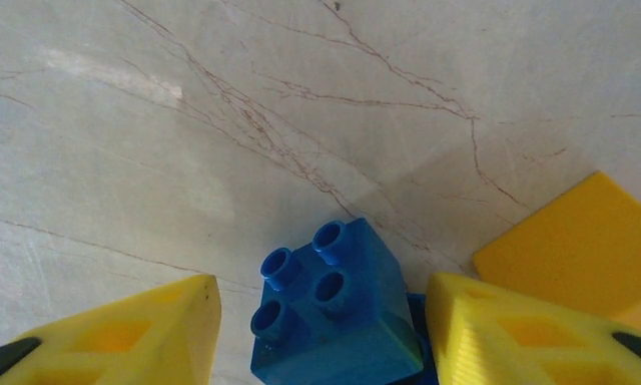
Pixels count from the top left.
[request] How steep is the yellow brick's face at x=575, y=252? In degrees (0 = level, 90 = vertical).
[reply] 80°.
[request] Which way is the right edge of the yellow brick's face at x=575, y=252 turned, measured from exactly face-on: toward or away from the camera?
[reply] Toward.
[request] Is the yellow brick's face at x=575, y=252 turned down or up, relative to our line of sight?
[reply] Up.
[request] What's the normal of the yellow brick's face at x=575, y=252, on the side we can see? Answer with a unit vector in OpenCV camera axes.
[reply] [-0.71, -0.46, -0.53]
